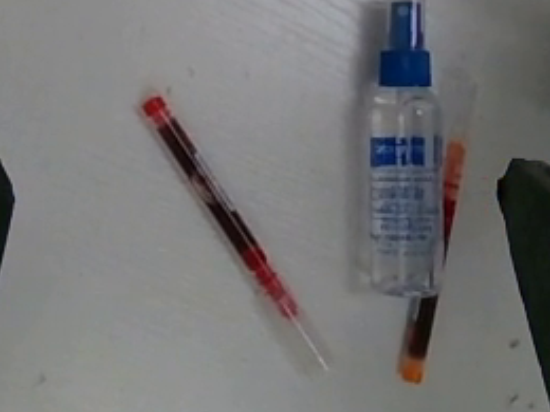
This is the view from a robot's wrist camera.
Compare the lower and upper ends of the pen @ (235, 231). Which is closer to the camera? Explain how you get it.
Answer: Ends: upper (148, 98); lower (326, 368)
Axis, lower to upper (right, down, forward): (-0.52, -0.80, -0.30)
Result: upper
